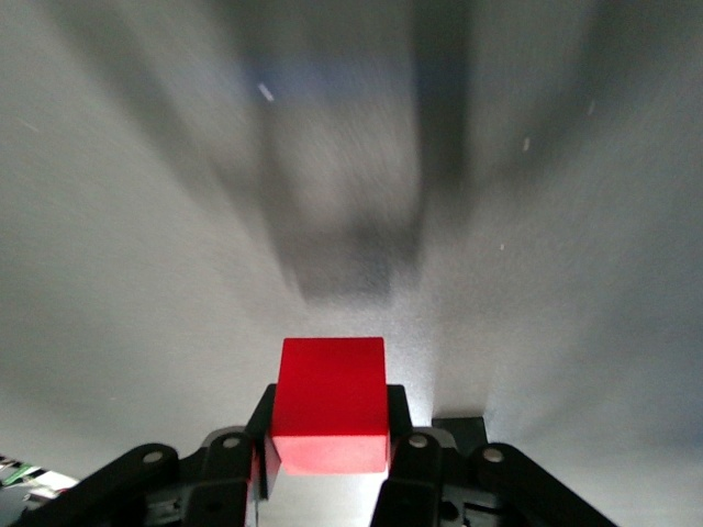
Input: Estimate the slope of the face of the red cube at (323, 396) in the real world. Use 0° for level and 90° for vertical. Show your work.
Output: Normal (right, down, forward): [0.00, -0.65, -0.76]
Up: [0.00, 0.77, -0.64]
Result: 89 deg
